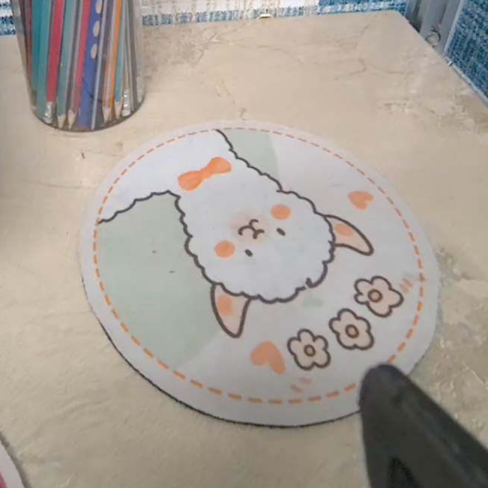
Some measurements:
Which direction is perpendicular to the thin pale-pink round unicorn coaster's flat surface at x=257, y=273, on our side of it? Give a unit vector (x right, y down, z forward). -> x=0.11, y=-0.64, z=-0.76
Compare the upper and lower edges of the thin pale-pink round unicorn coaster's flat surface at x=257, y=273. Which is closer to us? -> lower
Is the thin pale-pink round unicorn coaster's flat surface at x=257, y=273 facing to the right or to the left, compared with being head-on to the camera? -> right
